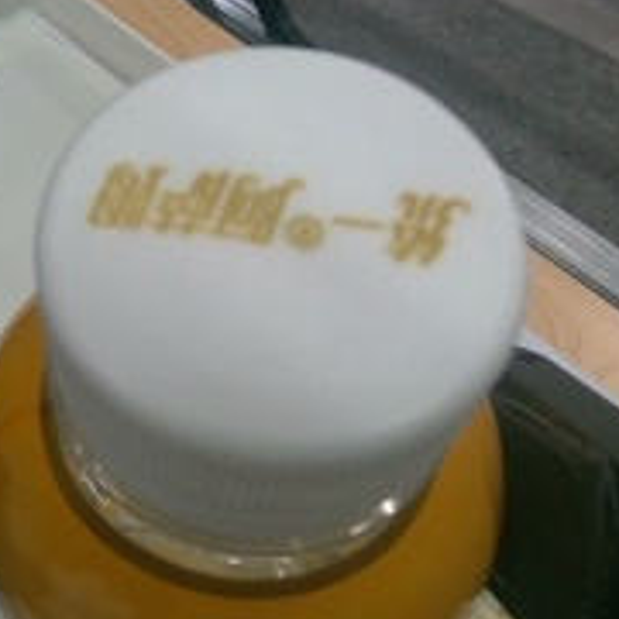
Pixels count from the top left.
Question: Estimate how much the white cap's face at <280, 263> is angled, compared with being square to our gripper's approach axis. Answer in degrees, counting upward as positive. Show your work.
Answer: Normal (right, down, forward): (0.17, -0.42, -0.89)
Fingers: (-0.20, -0.27, 0.94)
Result: 40

